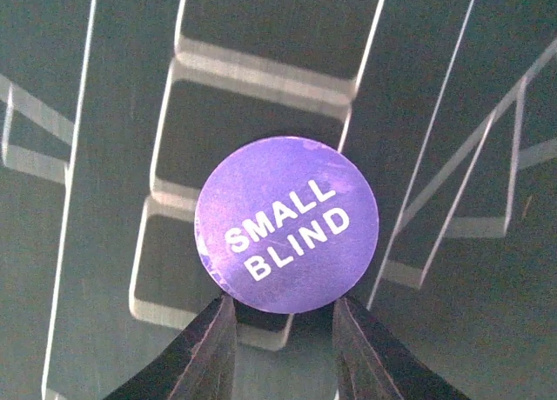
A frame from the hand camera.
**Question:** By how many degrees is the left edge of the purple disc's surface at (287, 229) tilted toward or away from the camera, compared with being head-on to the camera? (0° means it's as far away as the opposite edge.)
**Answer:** Toward the camera by 2°.

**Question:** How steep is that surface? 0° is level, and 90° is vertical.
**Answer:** 3°.

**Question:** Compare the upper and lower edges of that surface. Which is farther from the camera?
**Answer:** The lower edge.

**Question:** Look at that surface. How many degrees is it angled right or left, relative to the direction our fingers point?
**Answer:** Right by 1°.

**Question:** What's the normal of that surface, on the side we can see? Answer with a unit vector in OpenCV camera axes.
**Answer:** (0.00, 0.18, -0.98)

